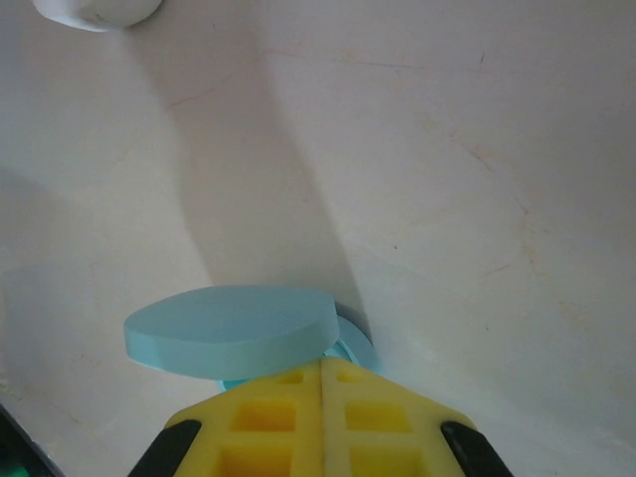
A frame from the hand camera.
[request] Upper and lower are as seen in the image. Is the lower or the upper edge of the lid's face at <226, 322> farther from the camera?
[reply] upper
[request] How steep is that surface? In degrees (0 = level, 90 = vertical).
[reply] 87 degrees
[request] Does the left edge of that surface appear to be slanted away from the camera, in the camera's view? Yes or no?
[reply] yes
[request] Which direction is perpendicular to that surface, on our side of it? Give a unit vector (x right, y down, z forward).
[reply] x=-0.09, y=-0.98, z=-0.17
